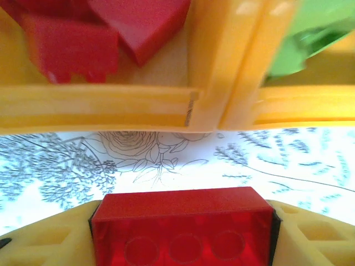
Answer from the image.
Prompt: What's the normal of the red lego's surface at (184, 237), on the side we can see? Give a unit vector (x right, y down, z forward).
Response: x=0.08, y=0.07, z=-0.99

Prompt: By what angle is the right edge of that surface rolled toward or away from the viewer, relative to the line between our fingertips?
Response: 6° away from the viewer

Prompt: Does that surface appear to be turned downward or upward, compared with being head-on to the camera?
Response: downward

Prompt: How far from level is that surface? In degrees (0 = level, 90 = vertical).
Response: 2°

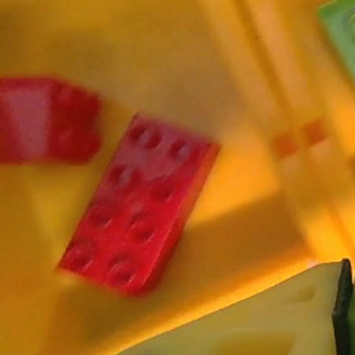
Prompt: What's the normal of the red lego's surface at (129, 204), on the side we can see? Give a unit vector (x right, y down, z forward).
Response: x=-0.26, y=-0.03, z=-0.97

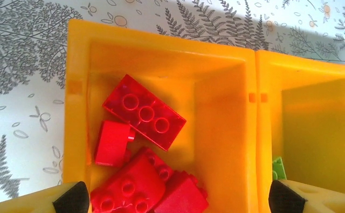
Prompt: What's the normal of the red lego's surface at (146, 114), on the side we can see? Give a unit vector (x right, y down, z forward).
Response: x=0.33, y=0.01, z=-0.94

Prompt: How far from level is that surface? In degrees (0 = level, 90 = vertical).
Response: 6°

